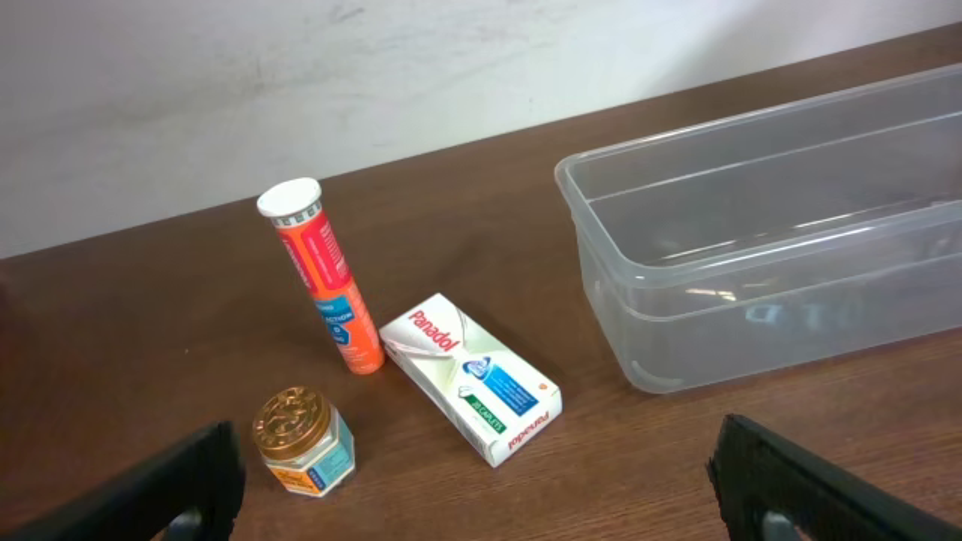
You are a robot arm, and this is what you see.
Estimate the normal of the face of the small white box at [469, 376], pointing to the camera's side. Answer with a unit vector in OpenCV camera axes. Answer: [-0.16, -0.76, -0.62]
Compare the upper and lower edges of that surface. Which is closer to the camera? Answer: the lower edge
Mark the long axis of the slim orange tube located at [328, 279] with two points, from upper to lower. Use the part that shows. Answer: [279, 184] and [375, 370]
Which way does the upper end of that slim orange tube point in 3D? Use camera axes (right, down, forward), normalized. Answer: [-0.17, -0.74, -0.65]
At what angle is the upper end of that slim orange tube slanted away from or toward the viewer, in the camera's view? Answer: 37 deg toward the viewer
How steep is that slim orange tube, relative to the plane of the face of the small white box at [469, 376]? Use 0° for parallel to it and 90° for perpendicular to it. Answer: 88 deg
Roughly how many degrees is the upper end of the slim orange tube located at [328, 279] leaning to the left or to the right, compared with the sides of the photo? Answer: 27 deg to the left
